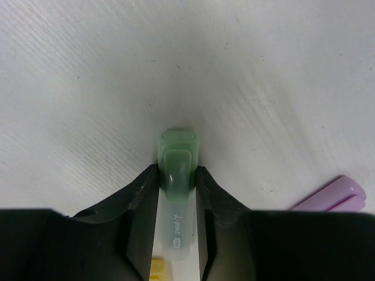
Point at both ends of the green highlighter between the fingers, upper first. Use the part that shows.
(176, 129) and (176, 260)
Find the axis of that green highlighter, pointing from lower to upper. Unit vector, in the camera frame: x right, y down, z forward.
(0.03, -0.85, -0.53)
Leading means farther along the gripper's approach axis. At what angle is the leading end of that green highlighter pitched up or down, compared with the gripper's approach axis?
Up by 72 degrees.
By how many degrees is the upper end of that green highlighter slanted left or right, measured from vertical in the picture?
0 degrees.
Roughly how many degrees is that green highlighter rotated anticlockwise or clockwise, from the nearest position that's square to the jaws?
Clockwise by 1 degree.
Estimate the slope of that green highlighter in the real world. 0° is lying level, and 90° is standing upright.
0 degrees.
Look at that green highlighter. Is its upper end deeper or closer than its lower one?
Closer.
